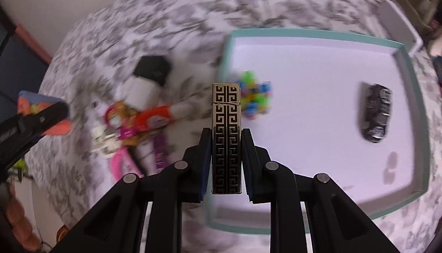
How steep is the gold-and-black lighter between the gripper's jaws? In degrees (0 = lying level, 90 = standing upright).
13°
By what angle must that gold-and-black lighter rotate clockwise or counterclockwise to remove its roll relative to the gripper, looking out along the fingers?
turn it 2° CW
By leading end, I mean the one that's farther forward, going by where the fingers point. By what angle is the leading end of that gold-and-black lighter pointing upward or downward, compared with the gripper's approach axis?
61° up
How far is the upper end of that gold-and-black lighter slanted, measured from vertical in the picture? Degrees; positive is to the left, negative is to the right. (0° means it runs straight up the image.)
2
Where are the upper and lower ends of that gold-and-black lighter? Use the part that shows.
(224, 82) and (228, 194)
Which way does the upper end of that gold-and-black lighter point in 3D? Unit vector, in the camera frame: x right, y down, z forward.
x=-0.03, y=-1.00, z=0.02
